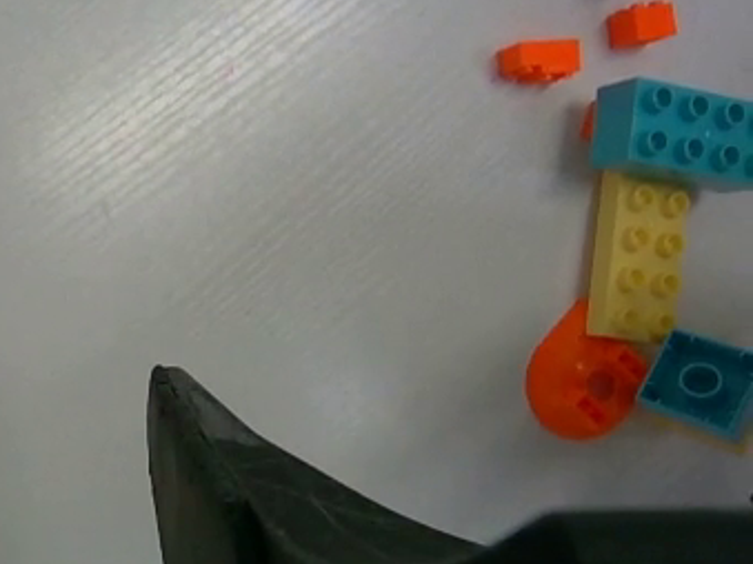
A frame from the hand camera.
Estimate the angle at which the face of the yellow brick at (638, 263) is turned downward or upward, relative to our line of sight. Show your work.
Normal (right, down, forward): x=0.45, y=-0.03, z=-0.89
Result: 3° upward

